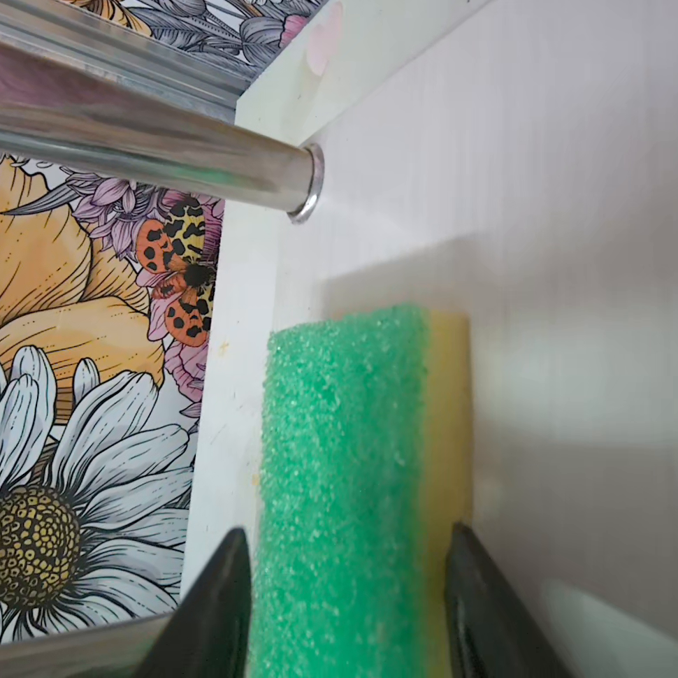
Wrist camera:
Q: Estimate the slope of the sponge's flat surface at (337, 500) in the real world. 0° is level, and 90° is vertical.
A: 3 deg.
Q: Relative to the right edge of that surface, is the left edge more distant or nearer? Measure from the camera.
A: More distant.
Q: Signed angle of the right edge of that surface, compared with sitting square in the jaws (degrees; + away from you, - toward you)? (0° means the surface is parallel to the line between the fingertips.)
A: -53
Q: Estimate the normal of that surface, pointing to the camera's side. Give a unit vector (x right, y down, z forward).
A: (-0.81, -0.15, -0.57)
